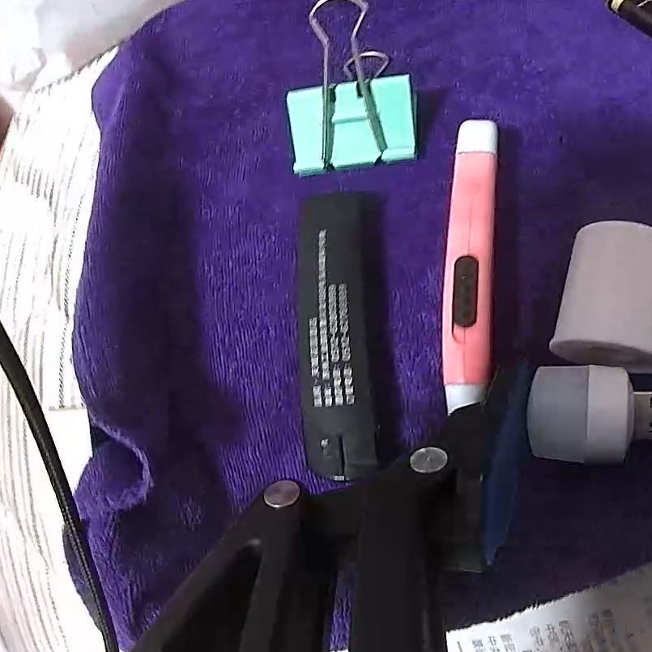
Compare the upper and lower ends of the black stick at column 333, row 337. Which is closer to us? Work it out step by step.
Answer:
Ends: upper column 334, row 192; lower column 347, row 480
Axis, lower to upper (right, down, forward): (-0.01, -0.96, 0.29)
Result: the lower end
